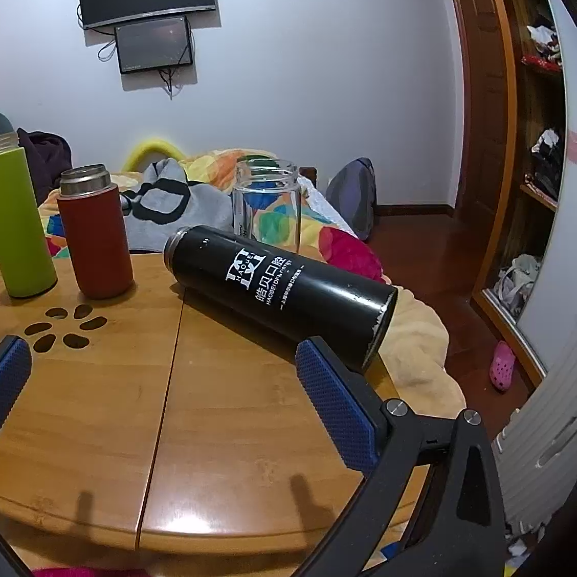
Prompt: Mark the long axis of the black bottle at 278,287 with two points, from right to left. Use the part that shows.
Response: 387,331 and 166,244

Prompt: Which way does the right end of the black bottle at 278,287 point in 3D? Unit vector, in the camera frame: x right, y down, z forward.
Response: x=0.84, y=0.32, z=-0.43

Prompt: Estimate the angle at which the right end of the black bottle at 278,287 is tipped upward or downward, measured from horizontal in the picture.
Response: Down by 21°

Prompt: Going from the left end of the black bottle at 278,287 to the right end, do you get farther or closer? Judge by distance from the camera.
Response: Closer

